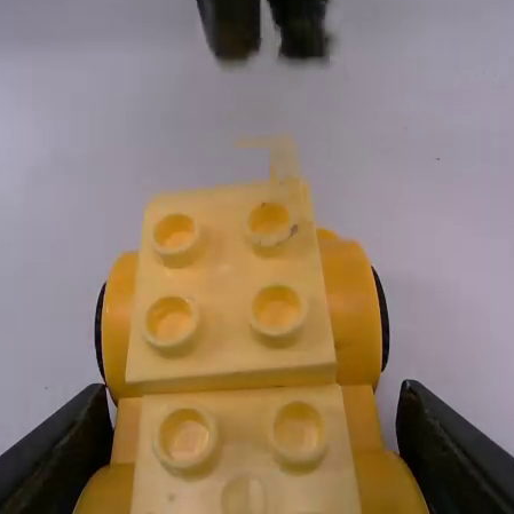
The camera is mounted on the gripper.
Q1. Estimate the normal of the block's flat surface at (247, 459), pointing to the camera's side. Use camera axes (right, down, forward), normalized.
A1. [-0.03, -0.52, -0.85]

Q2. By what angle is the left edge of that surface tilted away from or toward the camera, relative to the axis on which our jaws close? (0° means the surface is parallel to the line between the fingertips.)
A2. Away by 1 degree

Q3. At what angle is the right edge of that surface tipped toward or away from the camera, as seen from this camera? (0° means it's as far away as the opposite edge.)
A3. Toward by 3 degrees

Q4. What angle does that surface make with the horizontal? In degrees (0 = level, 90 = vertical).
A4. 4 degrees

